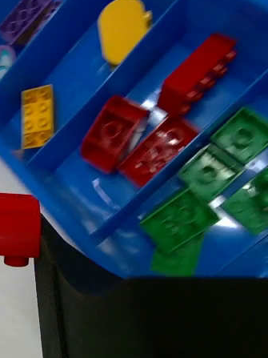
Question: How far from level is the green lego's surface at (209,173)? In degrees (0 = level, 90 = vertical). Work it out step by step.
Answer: Normal (right, down, forward): [-0.08, -0.06, -0.99]
Up: [-0.14, -0.13, -0.98]
Result: 5°

